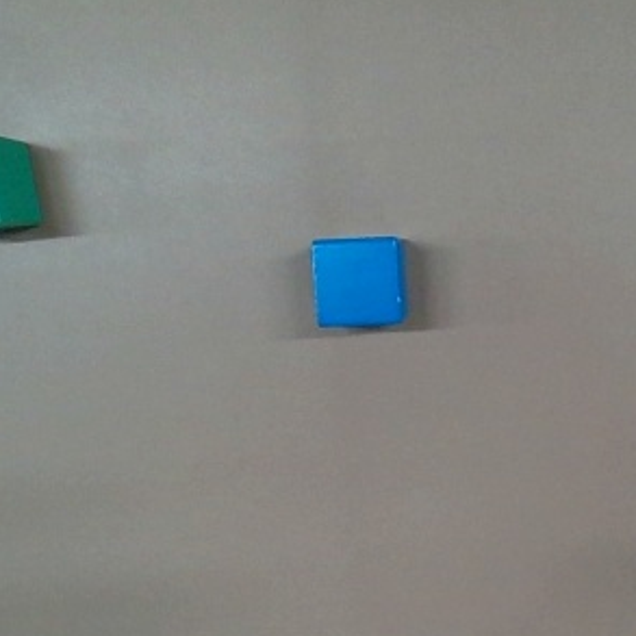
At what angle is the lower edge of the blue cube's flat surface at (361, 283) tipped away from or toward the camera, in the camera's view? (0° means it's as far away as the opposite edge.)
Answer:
2° away from the camera
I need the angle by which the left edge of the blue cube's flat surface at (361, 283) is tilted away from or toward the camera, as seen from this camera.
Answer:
7° away from the camera
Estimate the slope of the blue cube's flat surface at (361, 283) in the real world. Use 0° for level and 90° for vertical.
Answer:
0°
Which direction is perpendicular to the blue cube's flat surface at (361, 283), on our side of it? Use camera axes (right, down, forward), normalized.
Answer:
[-0.17, 0.08, -0.98]
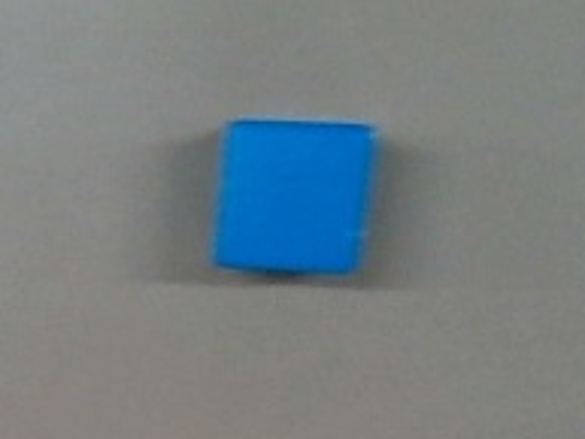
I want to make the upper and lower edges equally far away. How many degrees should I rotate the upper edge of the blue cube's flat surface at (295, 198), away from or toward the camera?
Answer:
turn it 2° away from the camera
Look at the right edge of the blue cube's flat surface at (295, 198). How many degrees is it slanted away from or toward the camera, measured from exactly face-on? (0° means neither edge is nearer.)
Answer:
2° away from the camera
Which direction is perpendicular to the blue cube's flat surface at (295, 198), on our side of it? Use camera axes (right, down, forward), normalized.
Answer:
[0.03, 0.04, -1.00]
